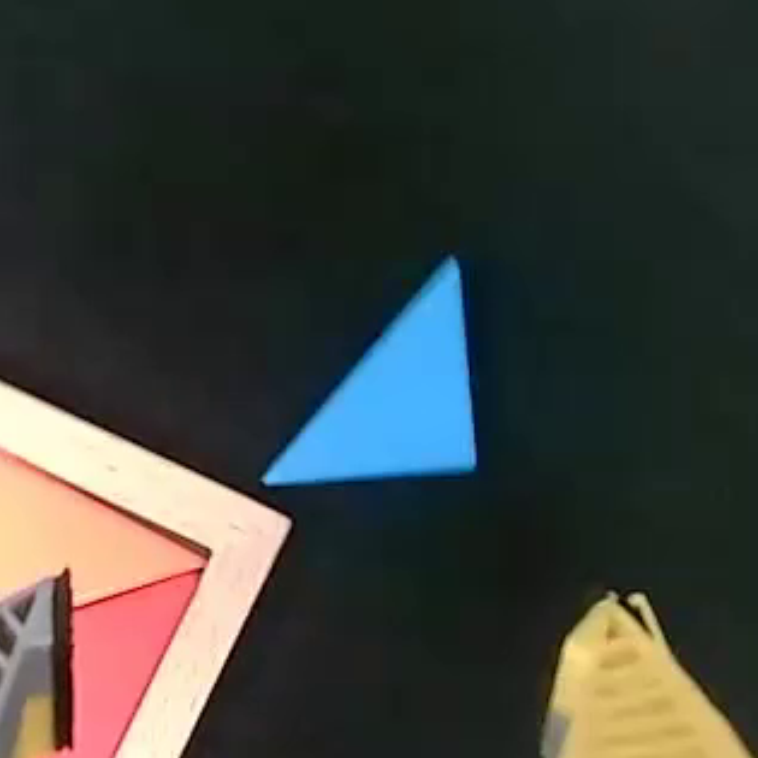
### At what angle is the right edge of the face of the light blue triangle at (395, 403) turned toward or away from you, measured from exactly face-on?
6° away from me.

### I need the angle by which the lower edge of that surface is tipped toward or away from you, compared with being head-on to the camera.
3° toward me.

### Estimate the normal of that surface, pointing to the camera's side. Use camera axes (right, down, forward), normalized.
x=0.10, y=-0.07, z=-0.99

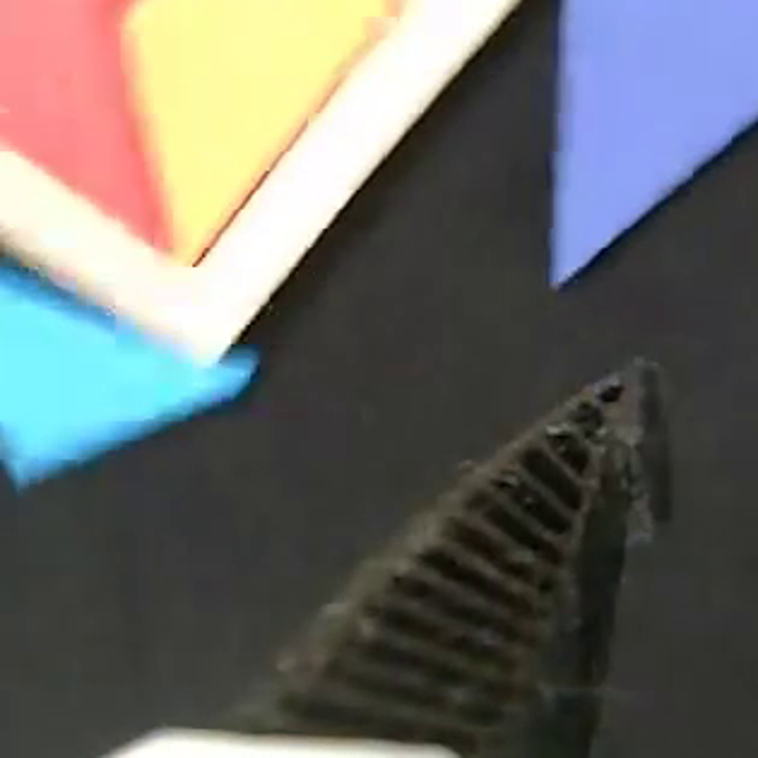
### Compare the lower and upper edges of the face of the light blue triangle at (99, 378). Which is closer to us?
The upper edge.

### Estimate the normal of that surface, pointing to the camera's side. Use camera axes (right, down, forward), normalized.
x=-0.16, y=0.44, z=-0.88

